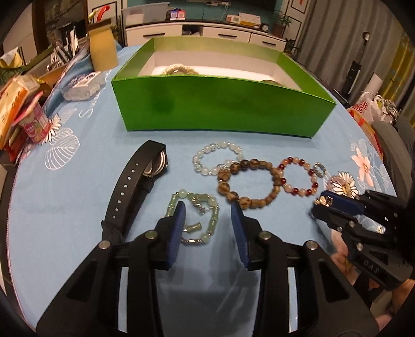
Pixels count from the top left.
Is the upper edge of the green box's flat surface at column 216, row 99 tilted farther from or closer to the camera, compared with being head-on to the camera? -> Closer to the camera.
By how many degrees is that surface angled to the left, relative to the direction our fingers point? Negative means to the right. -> -5
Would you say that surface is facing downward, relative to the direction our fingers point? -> Yes.
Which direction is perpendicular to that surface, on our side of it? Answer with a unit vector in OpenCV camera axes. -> (0.07, 0.86, -0.51)
